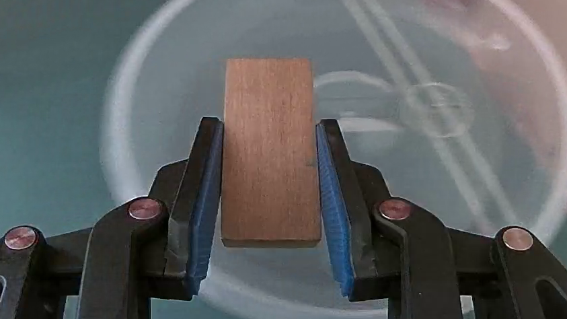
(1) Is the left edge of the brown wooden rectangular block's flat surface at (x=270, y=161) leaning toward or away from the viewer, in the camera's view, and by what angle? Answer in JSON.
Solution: {"direction": "none", "degrees": 0}
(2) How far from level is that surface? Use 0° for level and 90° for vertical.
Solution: 13 deg
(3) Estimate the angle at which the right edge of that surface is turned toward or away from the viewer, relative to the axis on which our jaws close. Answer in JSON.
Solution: {"direction": "none", "degrees": 0}
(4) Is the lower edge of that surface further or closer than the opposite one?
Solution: closer
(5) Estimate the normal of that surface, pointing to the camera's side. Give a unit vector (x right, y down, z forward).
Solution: (0.03, -0.31, -0.95)
